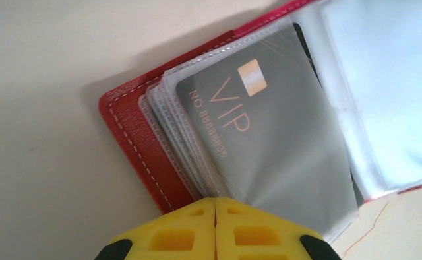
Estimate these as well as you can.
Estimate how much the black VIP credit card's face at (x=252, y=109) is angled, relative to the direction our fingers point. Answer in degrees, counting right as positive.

24

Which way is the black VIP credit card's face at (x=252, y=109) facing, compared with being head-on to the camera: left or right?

Right.

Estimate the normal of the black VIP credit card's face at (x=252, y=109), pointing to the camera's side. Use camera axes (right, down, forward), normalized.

(0.36, 0.07, -0.93)

